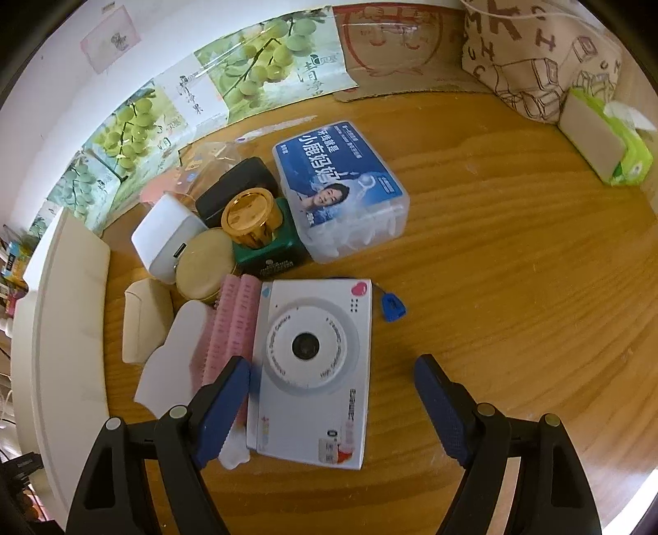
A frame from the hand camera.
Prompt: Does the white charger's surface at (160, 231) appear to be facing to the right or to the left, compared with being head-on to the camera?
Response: Left

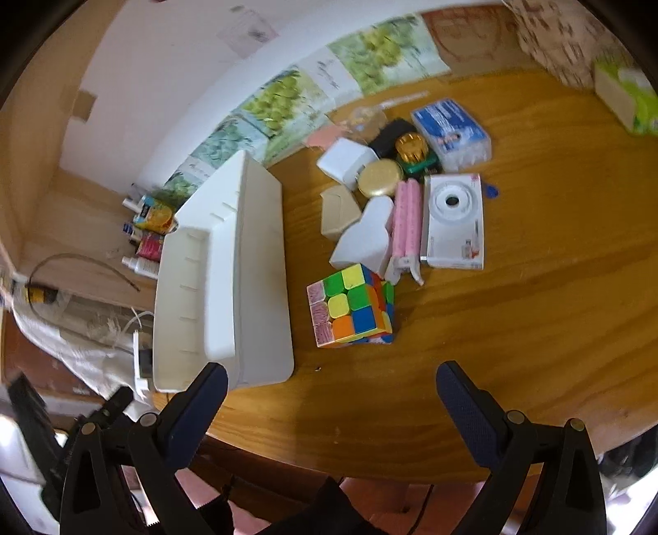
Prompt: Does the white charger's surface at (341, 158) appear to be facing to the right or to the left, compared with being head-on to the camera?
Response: Left

